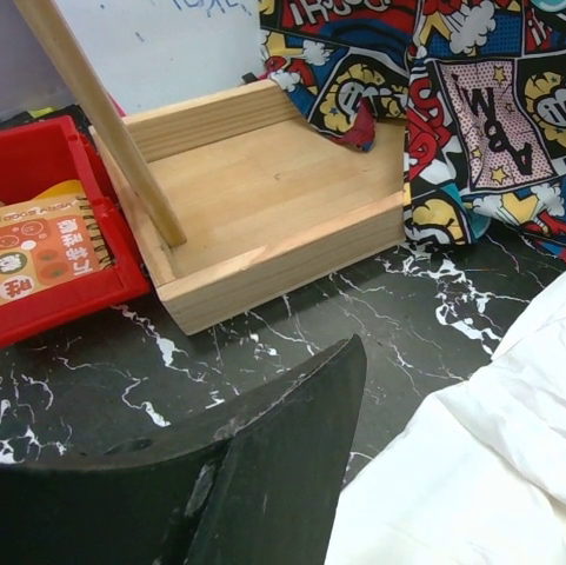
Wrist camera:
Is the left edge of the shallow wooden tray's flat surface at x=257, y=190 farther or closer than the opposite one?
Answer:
Farther.
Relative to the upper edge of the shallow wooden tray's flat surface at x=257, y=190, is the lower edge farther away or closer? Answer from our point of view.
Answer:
Closer.
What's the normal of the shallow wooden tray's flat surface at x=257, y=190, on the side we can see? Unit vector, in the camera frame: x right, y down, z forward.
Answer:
x=-0.19, y=-0.58, z=-0.79
